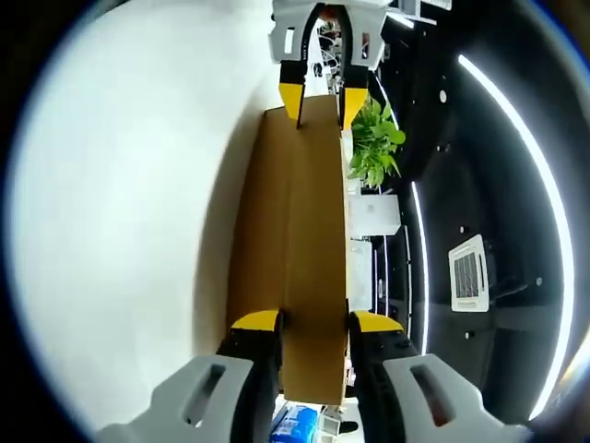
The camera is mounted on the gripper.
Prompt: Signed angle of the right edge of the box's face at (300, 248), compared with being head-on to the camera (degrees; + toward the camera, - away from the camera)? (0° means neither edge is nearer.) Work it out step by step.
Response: Normal (right, down, forward): (-0.32, -0.38, -0.87)
Result: 18

